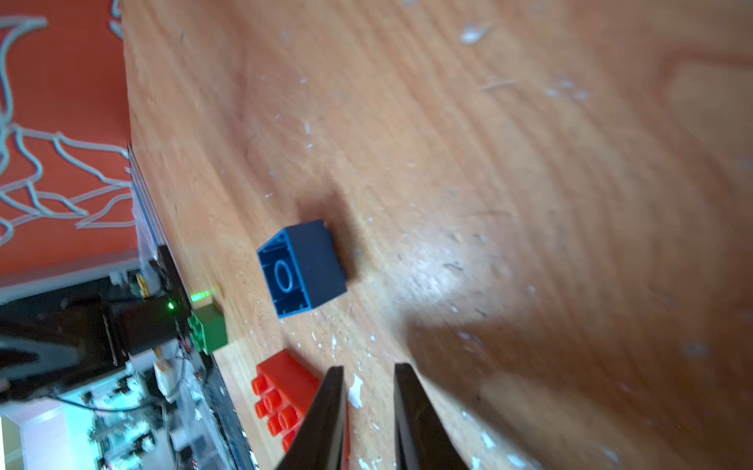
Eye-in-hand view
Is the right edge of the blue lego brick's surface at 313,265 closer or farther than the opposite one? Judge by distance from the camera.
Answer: Farther
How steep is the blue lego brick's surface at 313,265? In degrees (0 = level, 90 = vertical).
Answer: 85°
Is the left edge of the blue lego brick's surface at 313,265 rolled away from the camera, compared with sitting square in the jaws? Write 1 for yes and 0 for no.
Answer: 0
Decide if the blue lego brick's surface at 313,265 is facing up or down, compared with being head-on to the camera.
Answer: Up
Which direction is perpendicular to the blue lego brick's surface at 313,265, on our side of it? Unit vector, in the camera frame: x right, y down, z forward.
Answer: x=0.73, y=-0.30, z=-0.61
